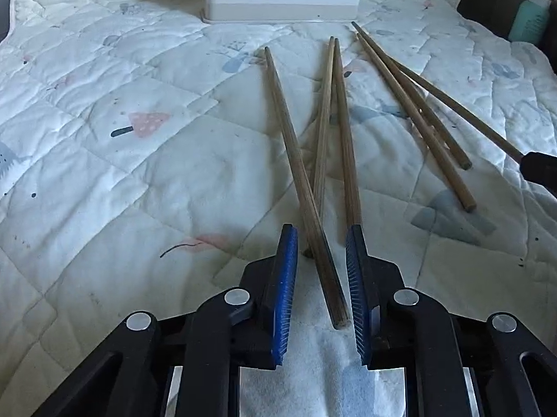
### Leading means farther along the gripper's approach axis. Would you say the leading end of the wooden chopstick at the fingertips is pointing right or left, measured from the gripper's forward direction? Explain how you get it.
Ends: upper <266, 47>; lower <343, 327>
Axis, lower to upper (right, down, forward): x=-0.15, y=-0.77, z=0.62
Fingers: x=0.12, y=-0.42, z=0.90
Result: Left

